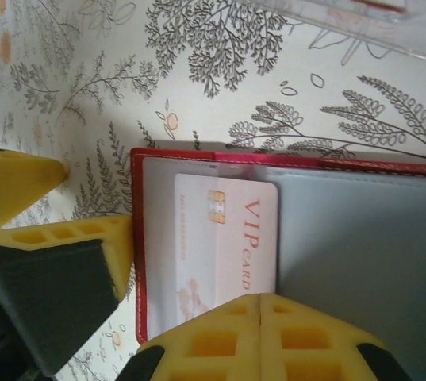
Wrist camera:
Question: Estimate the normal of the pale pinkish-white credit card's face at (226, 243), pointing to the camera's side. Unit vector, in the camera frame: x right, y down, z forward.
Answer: [-0.71, 0.09, -0.70]

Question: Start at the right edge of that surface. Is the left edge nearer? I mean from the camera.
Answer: nope

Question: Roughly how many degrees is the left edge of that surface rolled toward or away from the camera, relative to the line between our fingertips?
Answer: away from the camera by 37 deg

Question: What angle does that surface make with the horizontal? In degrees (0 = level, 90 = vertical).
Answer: 1 deg

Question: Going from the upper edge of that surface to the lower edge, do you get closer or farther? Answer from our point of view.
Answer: farther

